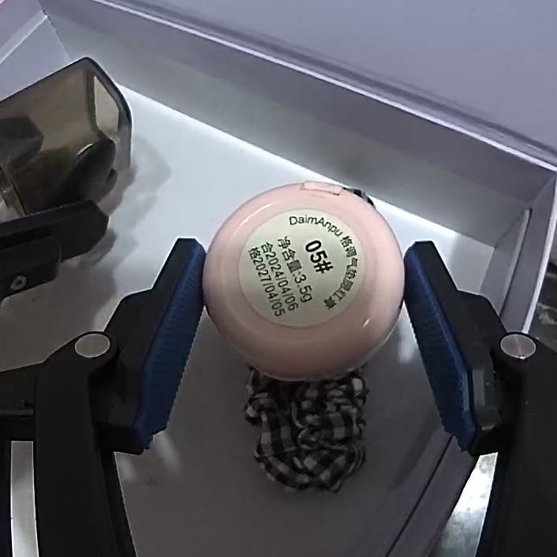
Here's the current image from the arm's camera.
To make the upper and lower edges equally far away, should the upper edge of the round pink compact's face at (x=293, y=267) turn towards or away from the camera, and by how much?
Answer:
turn it 18 degrees towards the camera
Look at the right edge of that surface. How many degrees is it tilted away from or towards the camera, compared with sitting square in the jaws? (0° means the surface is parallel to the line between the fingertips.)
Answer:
9 degrees towards
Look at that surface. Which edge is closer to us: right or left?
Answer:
right
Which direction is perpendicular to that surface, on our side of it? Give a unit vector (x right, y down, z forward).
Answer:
(-0.20, -0.29, -0.94)
